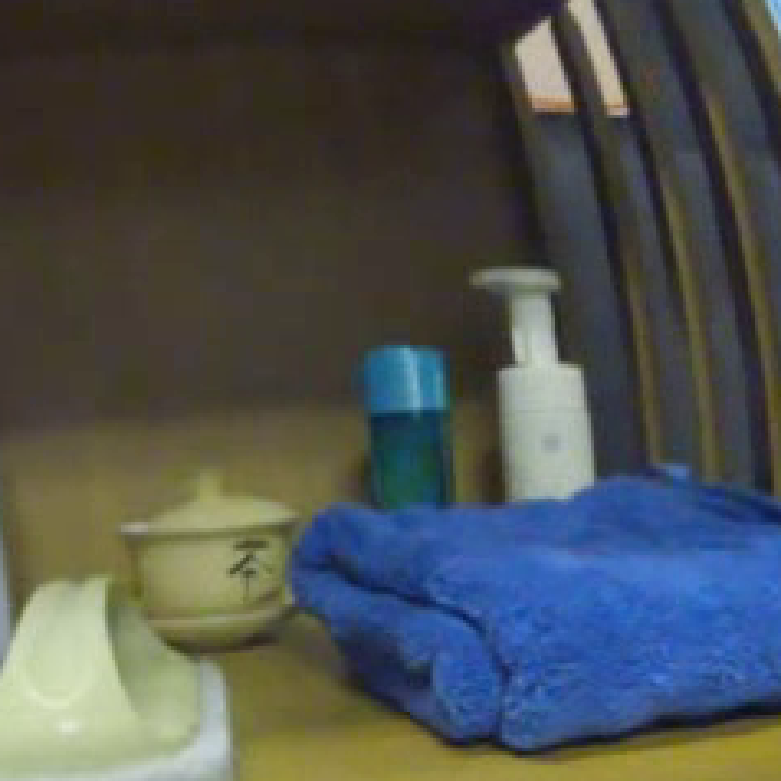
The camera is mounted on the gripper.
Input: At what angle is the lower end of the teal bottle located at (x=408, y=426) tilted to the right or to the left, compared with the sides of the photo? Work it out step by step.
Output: Ends: lower (x=411, y=506); upper (x=403, y=345)
Result: 3 deg right
